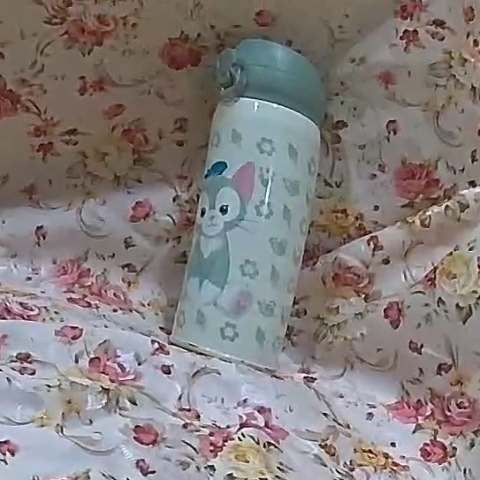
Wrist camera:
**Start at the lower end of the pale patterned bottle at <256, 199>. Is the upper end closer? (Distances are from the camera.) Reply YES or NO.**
NO

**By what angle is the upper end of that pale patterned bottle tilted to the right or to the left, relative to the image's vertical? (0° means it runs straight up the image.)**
to the right by 9 degrees

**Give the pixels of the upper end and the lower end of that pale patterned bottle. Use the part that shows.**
<275, 42> and <224, 358>

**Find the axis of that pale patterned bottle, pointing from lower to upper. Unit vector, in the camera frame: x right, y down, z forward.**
[0.23, -0.97, 0.11]

